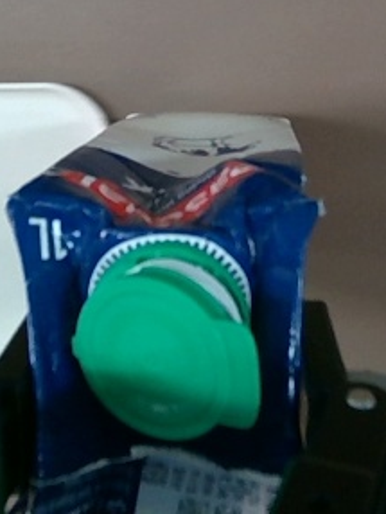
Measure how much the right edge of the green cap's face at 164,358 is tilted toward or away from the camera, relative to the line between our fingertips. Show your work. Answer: Normal (right, down, forward): [-0.25, 0.35, -0.90]
Line between the fingertips: [1.00, -0.01, -0.05]
Result: toward the camera by 12°
